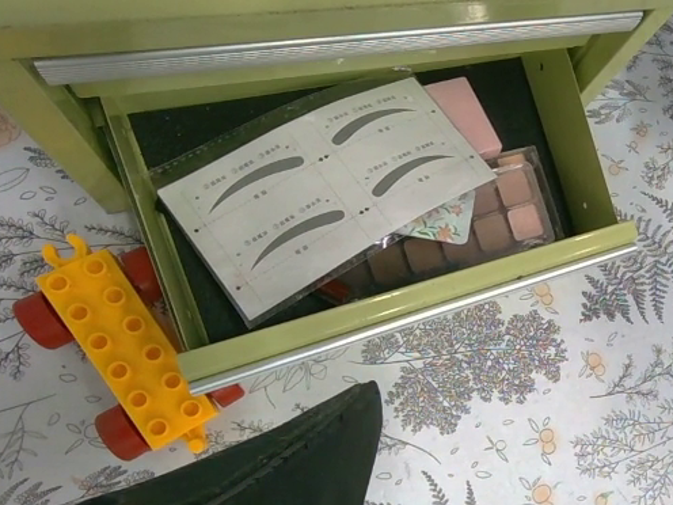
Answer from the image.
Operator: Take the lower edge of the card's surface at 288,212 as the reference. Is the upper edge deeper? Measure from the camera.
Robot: Yes.
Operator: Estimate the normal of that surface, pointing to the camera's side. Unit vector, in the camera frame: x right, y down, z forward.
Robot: [-0.14, -0.37, -0.92]
